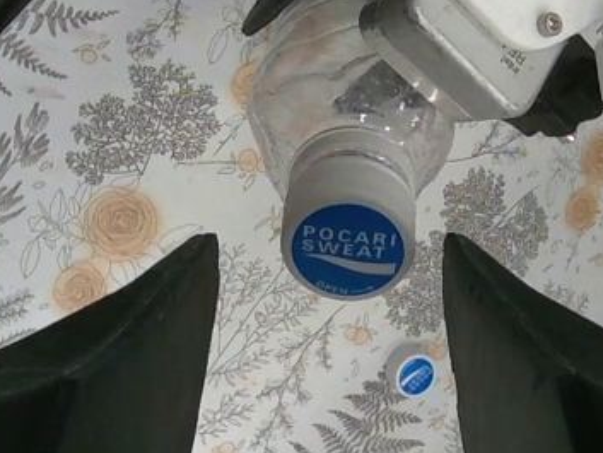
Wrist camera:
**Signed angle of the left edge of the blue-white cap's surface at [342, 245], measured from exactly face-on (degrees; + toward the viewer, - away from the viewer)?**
-1

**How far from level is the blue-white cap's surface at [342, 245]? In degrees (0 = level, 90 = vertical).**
29 degrees

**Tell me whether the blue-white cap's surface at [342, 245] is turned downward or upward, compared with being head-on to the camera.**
downward

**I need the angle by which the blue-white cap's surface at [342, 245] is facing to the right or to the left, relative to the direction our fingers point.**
to the left by 1 degree

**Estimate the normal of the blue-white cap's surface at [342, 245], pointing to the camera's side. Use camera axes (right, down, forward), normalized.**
(-0.07, 0.55, -0.83)

